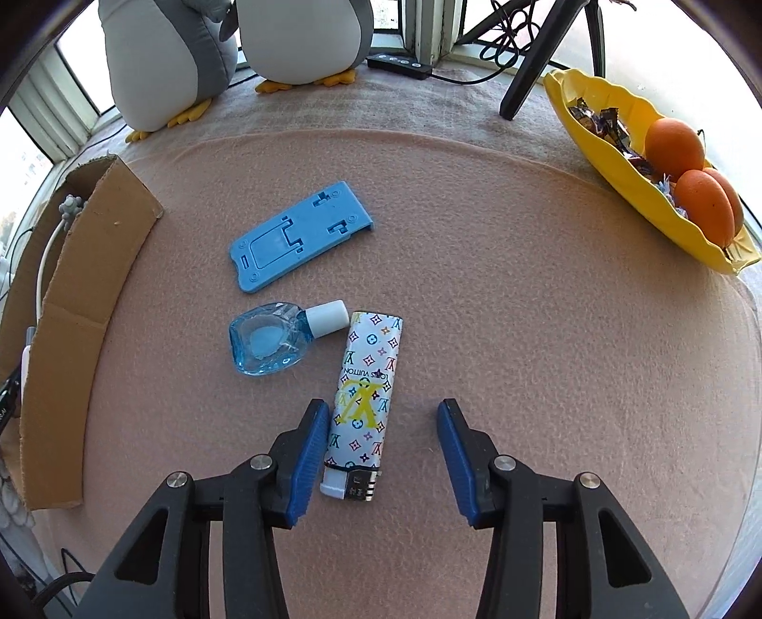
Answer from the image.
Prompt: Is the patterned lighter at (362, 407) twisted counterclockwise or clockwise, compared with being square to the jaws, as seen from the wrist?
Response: CW

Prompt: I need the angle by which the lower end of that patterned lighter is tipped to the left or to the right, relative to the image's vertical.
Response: left by 10°

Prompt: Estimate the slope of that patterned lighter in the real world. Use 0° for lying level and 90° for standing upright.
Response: 0°

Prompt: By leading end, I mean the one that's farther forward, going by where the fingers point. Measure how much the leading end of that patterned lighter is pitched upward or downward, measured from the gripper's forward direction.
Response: up by 60°

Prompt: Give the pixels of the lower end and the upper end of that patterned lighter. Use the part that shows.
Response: (346, 499) and (379, 313)

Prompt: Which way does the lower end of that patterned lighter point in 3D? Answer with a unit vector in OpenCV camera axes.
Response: x=-0.17, y=0.93, z=-0.33

